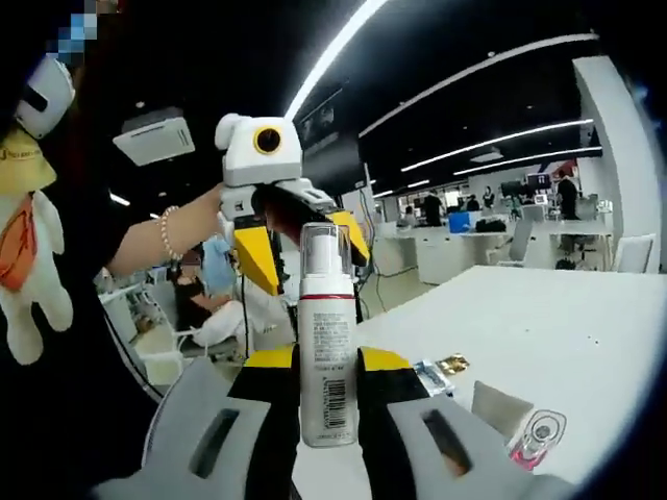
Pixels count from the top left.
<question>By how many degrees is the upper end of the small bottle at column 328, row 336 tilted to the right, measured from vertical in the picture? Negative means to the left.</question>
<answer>-1</answer>
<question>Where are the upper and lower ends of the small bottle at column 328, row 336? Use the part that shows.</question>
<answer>column 325, row 223 and column 331, row 447</answer>
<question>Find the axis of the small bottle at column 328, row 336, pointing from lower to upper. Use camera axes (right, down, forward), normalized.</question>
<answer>(-0.03, -0.90, 0.44)</answer>
